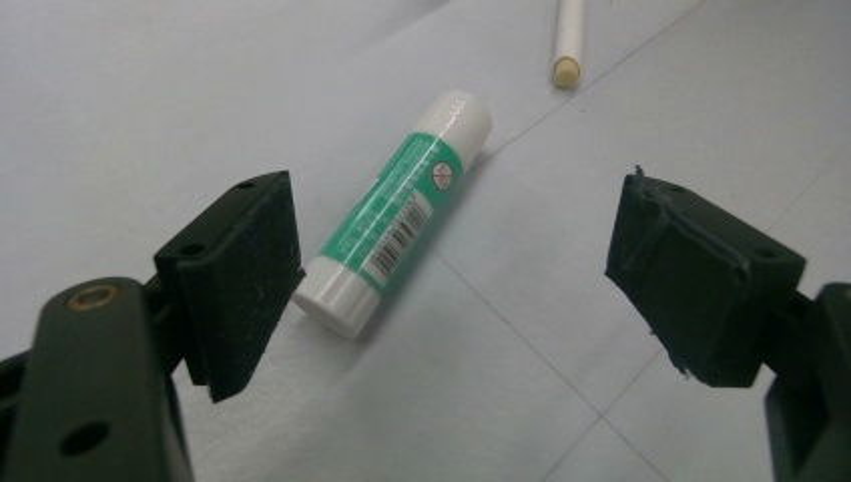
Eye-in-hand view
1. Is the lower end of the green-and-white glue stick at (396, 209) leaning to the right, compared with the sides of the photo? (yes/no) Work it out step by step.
Ends: lower (322, 323); upper (471, 93)
Result: No.
